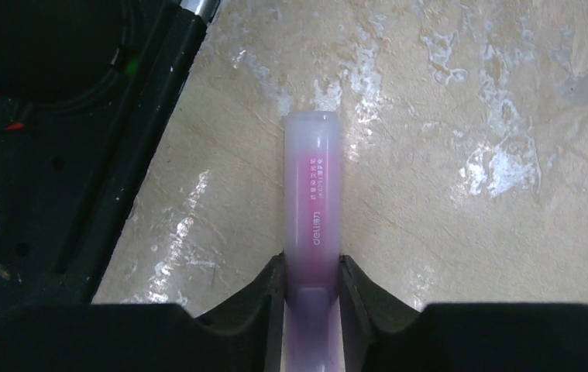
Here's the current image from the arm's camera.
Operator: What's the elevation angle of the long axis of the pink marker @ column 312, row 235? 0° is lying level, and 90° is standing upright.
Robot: 2 degrees
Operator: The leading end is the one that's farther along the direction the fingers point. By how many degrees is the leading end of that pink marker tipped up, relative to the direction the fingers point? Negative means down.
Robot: 44
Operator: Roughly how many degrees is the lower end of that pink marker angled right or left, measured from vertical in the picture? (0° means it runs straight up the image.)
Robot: Left by 1 degree
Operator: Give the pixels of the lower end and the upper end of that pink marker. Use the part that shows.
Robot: column 310, row 371 and column 313, row 111
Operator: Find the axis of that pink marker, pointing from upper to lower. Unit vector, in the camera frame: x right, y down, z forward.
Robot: (-0.01, 1.00, 0.00)
